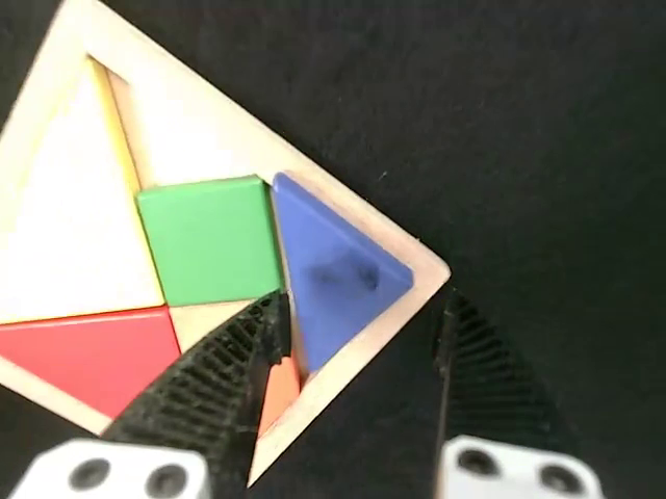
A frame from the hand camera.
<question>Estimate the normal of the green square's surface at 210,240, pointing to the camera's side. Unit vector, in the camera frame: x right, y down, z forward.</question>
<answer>x=-0.02, y=0.40, z=-0.92</answer>
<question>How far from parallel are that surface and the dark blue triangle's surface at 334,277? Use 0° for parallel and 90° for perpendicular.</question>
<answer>4°</answer>
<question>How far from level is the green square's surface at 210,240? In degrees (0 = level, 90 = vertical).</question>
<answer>2°</answer>
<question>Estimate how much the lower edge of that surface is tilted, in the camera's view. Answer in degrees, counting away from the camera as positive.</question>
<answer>24</answer>
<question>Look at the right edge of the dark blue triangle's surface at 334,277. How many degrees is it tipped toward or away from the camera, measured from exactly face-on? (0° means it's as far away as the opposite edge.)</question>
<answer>5° toward</answer>
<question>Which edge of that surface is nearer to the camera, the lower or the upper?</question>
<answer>Upper</answer>
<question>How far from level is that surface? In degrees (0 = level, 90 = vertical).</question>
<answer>5°</answer>
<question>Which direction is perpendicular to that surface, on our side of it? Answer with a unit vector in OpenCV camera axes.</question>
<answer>x=-0.08, y=0.43, z=-0.90</answer>
